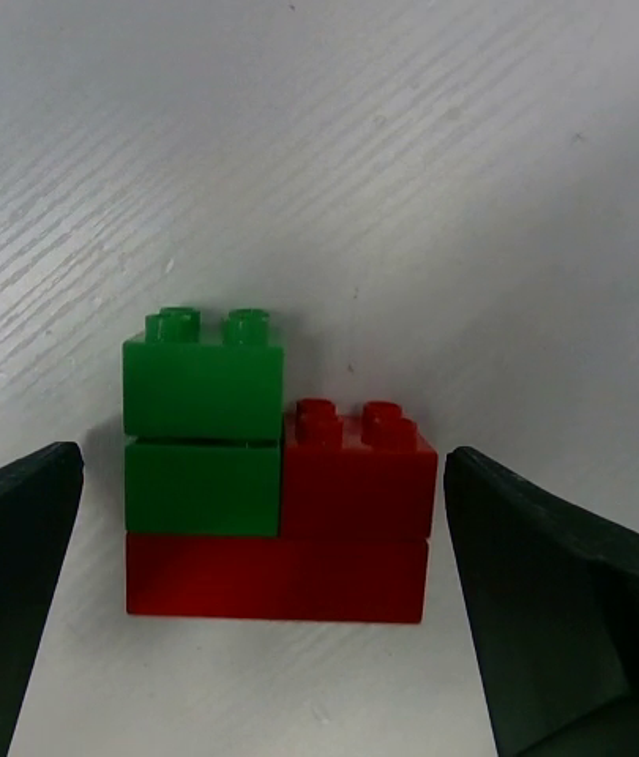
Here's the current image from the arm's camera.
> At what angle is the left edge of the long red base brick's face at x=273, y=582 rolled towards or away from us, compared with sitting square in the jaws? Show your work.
Normal (right, down, forward): (0.08, 0.18, -0.98)
Line between the fingertips: (1.00, 0.00, 0.06)
Result: towards by 1 deg
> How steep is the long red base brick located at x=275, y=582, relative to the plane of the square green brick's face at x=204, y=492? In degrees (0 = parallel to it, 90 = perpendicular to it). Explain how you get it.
Ends: left x=122, y=577; right x=428, y=585
Axis, right to left (right, down, forward): (-1.00, -0.03, -0.09)
Other normal: (0.08, 0.18, -0.98)
Result: 0 deg
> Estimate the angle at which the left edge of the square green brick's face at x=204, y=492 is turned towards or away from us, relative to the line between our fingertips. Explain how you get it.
Normal (right, down, forward): (0.08, 0.18, -0.98)
Line between the fingertips: (1.00, 0.00, 0.06)
Result: towards by 1 deg
